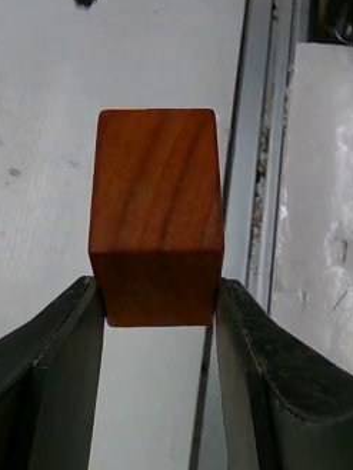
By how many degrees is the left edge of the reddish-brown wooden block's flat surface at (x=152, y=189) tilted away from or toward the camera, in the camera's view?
0 deg
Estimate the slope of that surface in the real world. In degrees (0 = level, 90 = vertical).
12 deg
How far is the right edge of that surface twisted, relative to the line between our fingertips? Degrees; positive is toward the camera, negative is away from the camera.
-3
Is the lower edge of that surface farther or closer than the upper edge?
closer
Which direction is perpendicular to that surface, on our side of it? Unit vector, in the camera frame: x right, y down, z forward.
x=0.04, y=-0.45, z=-0.89
